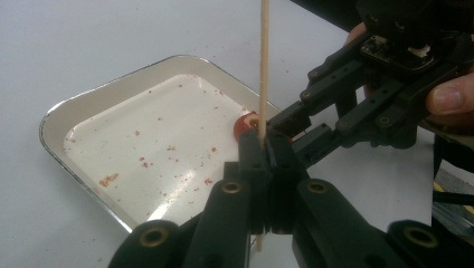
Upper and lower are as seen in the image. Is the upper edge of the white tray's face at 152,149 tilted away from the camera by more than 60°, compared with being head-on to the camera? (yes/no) No
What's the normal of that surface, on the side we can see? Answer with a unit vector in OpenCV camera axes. [0.28, -0.62, -0.73]
